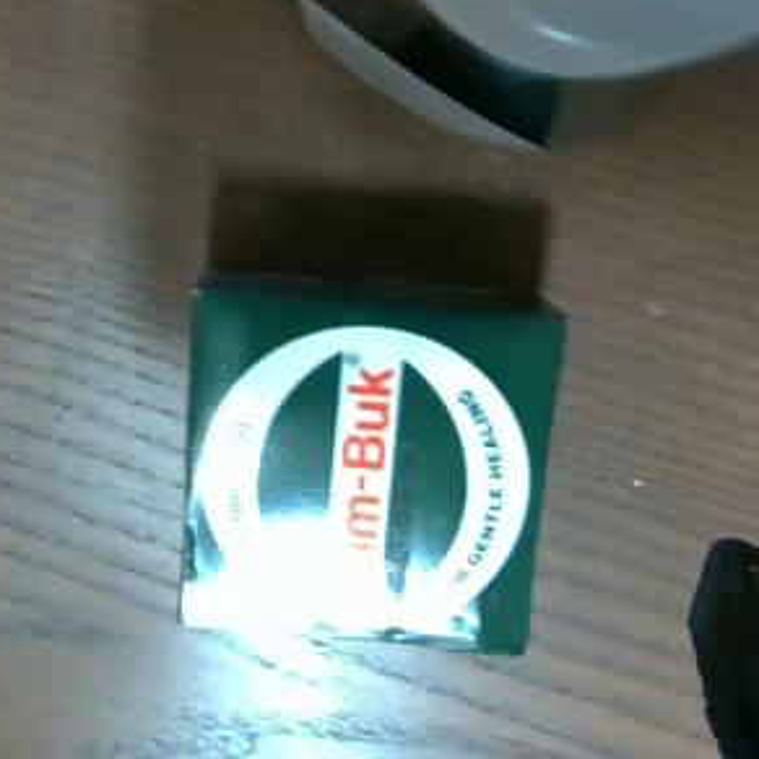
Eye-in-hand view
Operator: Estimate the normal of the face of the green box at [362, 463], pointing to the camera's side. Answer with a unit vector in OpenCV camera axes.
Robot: x=0.04, y=0.26, z=-0.96
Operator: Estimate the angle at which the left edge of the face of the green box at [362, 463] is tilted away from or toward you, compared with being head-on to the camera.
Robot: toward me by 1 degree
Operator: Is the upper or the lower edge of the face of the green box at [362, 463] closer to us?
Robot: the upper edge
